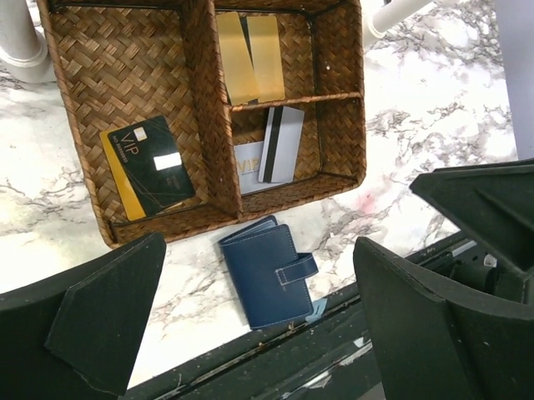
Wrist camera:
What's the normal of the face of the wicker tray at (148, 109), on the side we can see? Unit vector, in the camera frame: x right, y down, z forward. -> (0.49, 0.18, -0.85)
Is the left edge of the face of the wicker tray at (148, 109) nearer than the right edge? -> Yes.
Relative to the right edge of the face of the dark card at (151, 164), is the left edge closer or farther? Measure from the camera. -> Closer.
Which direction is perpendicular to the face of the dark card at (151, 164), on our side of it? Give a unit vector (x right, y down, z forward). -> (0.50, 0.15, -0.85)
